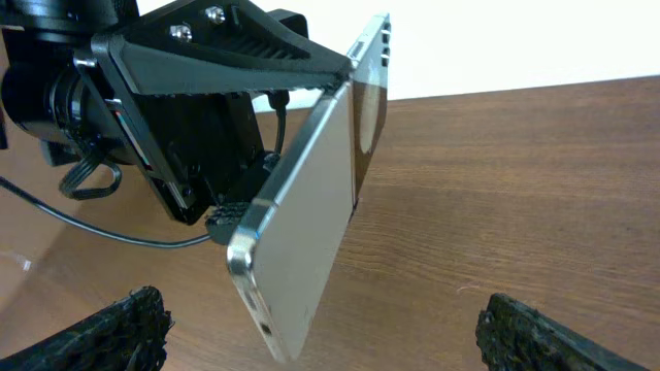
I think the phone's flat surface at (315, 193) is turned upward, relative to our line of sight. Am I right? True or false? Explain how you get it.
Normal (right, down, forward): (0.94, 0.15, -0.30)
Result: False
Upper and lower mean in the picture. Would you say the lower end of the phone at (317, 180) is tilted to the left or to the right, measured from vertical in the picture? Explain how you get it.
Ends: lower (232, 338); upper (401, 22)
Result: Left
